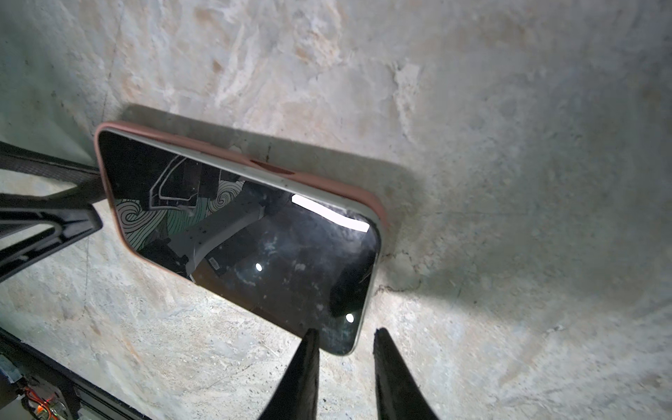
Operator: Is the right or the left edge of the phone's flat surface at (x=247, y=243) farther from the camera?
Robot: left
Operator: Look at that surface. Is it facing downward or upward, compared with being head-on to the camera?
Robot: down
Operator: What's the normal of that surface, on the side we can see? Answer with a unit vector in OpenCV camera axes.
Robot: (-0.33, 0.35, -0.87)
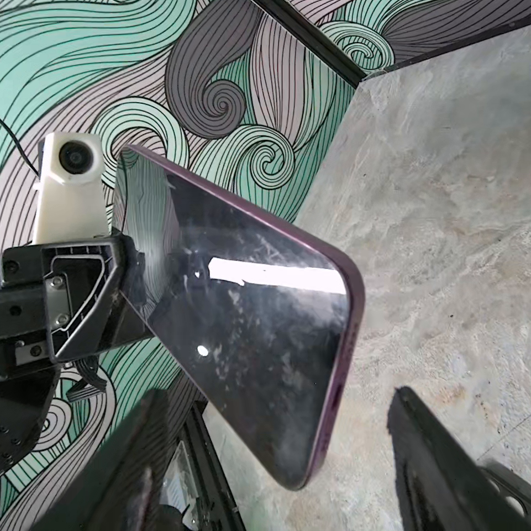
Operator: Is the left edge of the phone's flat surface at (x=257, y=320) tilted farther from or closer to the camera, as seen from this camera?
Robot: farther
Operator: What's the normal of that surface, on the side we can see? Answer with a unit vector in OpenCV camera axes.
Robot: (-0.76, 0.17, -0.63)
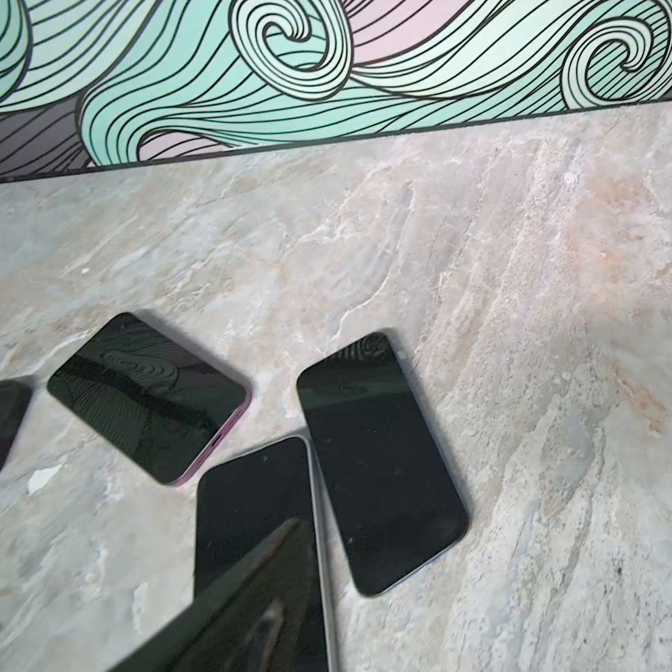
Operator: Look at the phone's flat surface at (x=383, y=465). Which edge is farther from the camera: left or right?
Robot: left
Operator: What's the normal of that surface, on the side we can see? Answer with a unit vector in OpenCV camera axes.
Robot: (-0.42, -0.46, -0.78)
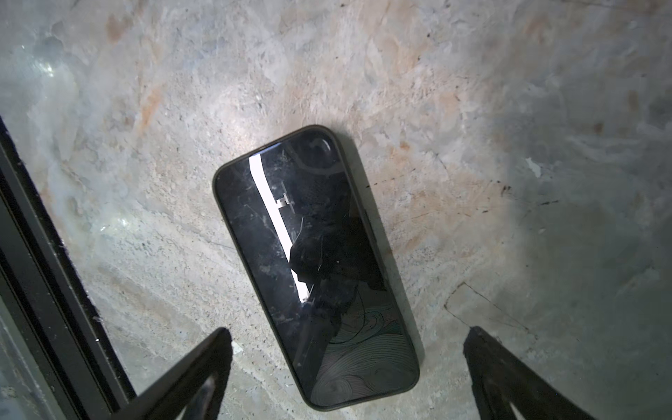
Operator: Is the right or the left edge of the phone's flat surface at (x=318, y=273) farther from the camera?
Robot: left
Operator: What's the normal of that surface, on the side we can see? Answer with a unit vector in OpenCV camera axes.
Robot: (-0.14, 0.19, -0.97)
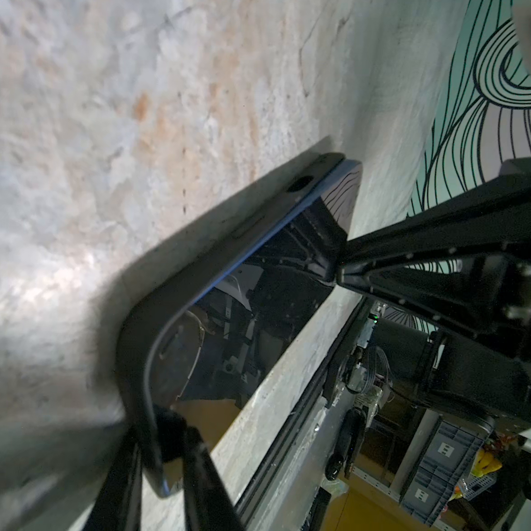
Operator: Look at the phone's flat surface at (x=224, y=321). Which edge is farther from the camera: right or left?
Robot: right
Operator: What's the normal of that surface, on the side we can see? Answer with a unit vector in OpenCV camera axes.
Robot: (0.89, 0.23, -0.40)
